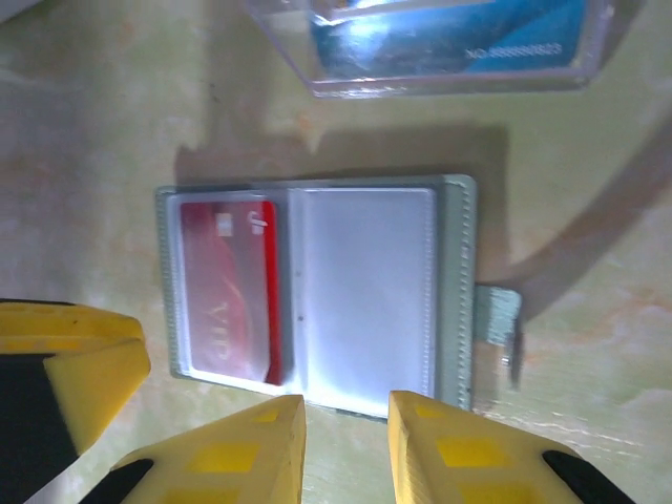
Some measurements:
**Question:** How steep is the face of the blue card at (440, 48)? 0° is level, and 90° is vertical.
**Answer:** 53°

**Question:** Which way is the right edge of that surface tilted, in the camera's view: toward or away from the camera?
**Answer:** Toward the camera

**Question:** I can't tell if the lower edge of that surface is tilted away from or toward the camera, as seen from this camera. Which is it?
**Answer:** Away from the camera

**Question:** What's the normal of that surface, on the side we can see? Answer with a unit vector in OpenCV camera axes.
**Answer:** (-0.30, 0.87, -0.39)

